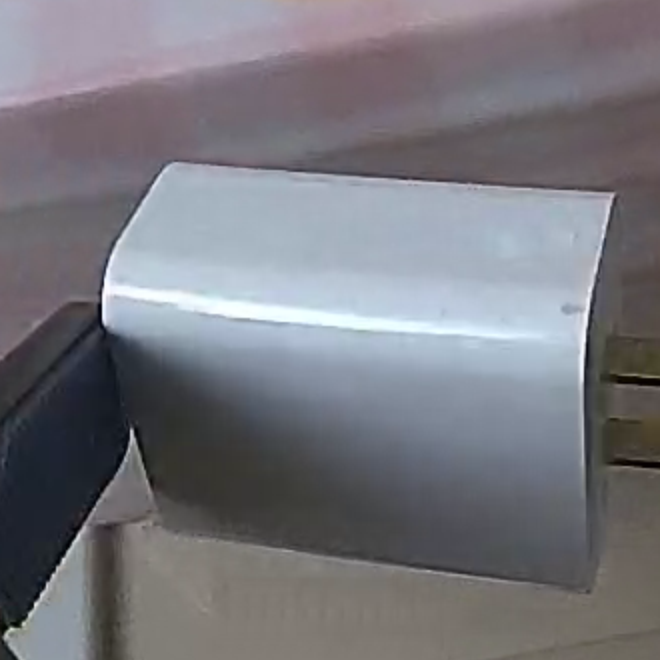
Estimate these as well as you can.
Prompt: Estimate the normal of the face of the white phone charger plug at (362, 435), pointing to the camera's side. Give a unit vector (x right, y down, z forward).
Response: [-0.28, 0.57, -0.77]

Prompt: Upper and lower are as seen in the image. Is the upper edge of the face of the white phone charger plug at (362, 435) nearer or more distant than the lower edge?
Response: nearer

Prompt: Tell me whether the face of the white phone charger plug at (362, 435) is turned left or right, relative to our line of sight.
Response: left

